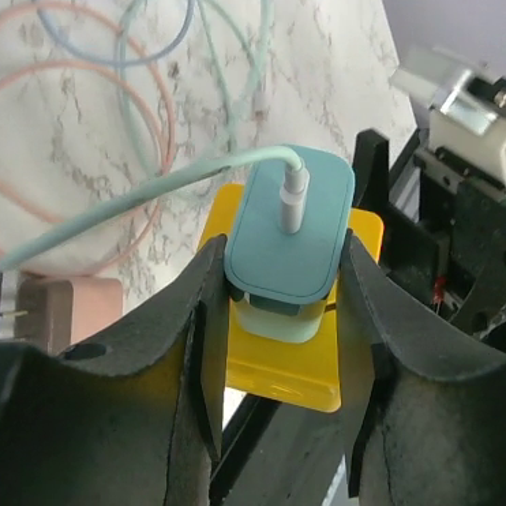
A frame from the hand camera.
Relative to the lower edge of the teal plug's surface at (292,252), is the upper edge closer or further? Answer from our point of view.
Further
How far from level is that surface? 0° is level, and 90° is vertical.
56 deg
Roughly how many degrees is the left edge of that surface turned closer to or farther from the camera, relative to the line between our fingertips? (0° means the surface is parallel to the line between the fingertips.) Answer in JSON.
{"direction": "closer", "degrees": 2}
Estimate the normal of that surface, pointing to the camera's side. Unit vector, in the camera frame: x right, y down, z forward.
x=-0.02, y=-0.36, z=-0.93
